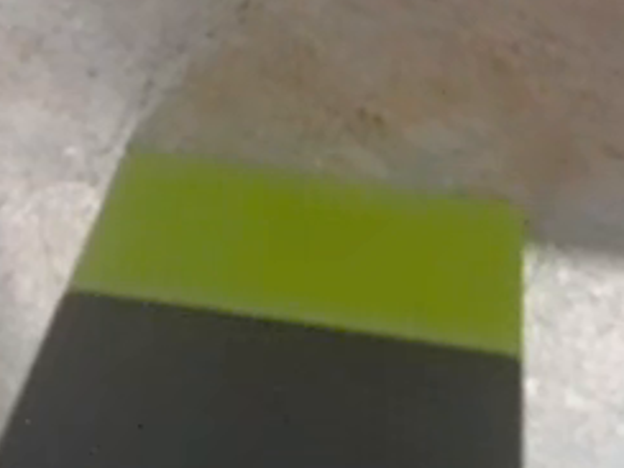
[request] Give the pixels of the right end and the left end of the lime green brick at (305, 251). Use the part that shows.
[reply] (528, 291) and (83, 212)
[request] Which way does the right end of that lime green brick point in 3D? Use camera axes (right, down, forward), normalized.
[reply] [0.98, 0.16, -0.09]
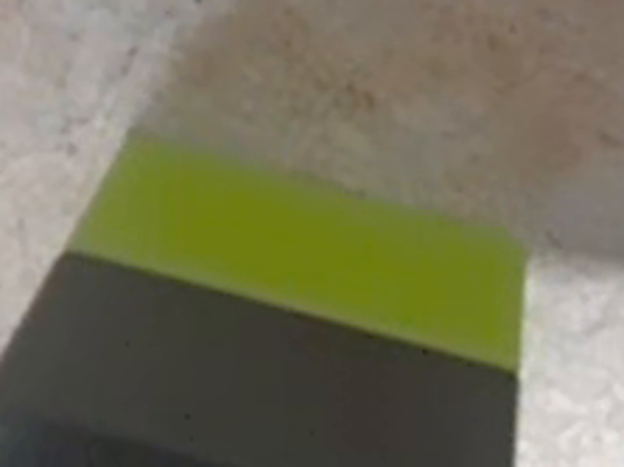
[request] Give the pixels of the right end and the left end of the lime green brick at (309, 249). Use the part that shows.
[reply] (530, 313) and (88, 184)
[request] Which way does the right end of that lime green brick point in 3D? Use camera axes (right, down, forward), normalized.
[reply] [0.96, 0.26, -0.03]
